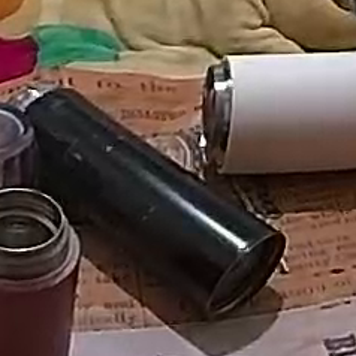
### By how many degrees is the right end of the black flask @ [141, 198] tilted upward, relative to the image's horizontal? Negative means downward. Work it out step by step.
Ends: right [259, 293]; left [25, 98]
Result: -40

